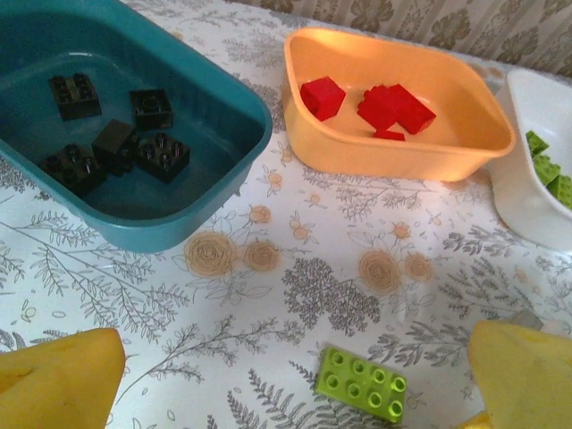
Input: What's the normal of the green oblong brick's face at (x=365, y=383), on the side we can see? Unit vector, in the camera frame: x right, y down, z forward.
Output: x=0.25, y=-0.52, z=-0.81
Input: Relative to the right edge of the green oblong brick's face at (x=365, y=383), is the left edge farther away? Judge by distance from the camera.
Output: Nope
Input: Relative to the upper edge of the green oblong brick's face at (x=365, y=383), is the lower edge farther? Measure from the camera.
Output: Nope
